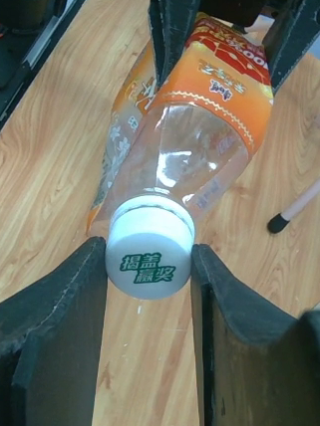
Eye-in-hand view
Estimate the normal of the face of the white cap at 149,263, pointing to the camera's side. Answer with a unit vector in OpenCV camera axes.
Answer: (0.02, 0.51, -0.86)
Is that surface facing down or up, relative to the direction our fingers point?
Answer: Up.
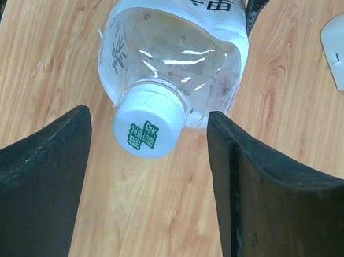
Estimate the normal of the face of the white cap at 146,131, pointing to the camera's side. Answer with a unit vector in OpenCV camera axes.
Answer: (-0.12, 0.46, -0.88)
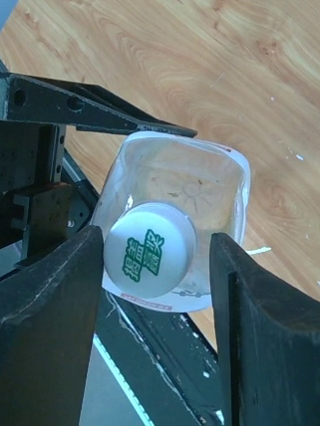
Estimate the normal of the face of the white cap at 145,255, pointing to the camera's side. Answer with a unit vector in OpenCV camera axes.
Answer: (-0.22, -0.04, -0.98)
